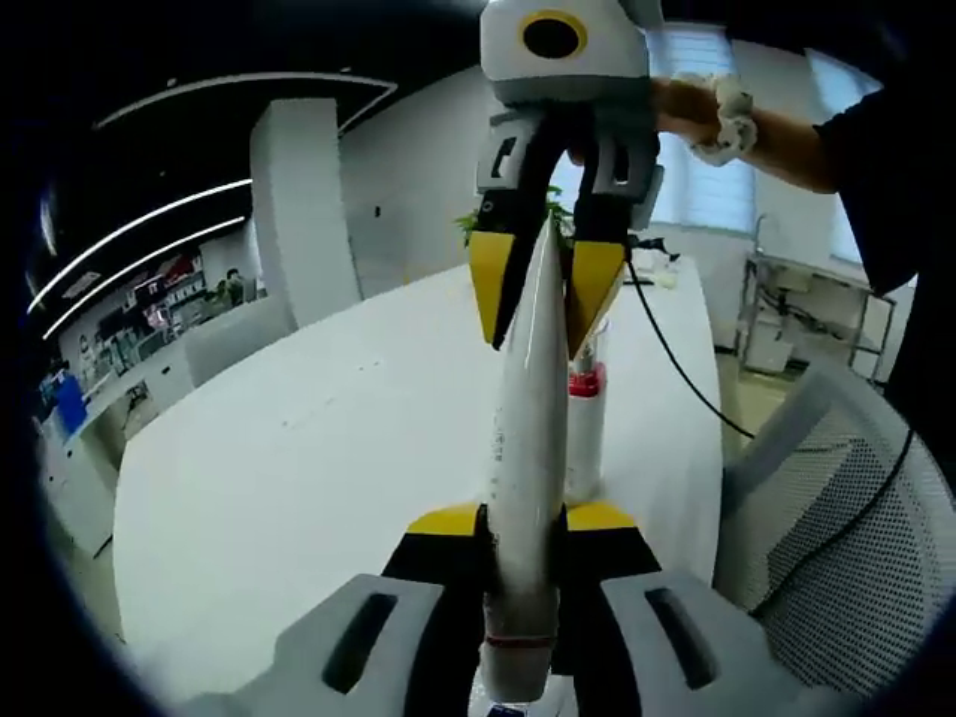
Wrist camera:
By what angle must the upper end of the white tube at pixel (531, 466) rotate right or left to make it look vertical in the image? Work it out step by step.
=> Ends: upper (544, 223); lower (506, 702)
Result: turn it 4° left
